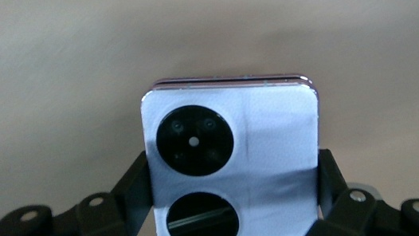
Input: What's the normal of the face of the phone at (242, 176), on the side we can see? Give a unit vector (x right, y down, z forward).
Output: (-0.10, 0.35, -0.93)
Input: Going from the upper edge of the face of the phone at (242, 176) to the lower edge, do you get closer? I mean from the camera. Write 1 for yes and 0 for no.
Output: 0
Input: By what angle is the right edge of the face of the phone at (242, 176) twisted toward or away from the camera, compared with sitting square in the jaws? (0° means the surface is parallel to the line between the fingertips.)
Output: 2° away
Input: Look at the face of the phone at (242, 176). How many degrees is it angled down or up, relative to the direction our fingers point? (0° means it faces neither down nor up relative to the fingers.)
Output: 1° down
